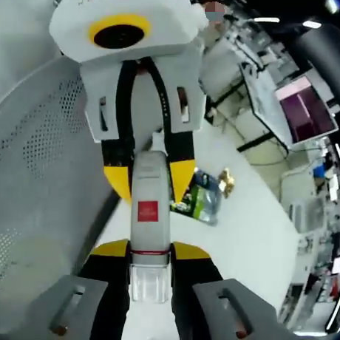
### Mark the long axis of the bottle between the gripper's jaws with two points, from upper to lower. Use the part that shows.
x=150, y=151 and x=151, y=302

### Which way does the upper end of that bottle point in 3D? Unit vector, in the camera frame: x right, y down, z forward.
(-0.05, -0.90, 0.43)

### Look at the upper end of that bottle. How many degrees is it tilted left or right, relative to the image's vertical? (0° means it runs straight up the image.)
0°.

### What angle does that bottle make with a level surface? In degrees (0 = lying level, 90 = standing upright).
7°.

